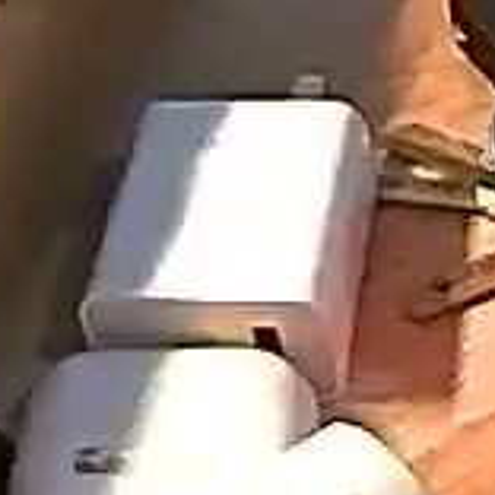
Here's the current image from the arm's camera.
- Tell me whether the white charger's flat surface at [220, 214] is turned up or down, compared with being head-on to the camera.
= up
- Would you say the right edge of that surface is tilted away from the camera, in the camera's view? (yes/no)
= no
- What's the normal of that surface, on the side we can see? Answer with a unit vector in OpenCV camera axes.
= (-0.15, -0.71, -0.69)
